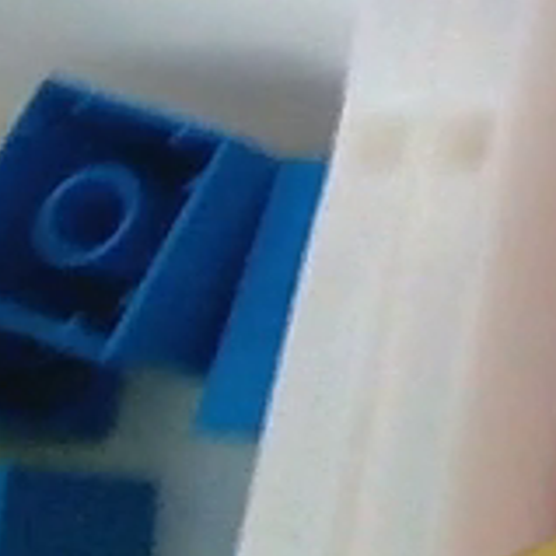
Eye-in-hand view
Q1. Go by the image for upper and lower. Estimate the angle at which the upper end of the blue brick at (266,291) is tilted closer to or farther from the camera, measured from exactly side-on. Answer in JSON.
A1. {"direction": "farther", "degrees": 9}

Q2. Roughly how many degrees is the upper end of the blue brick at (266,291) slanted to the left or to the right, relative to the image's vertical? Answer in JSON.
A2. {"direction": "right", "degrees": 17}

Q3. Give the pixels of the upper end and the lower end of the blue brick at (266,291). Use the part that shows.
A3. (305,159) and (224,431)

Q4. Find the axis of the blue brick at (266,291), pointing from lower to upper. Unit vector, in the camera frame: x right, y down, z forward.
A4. (0.22, -0.96, 0.17)

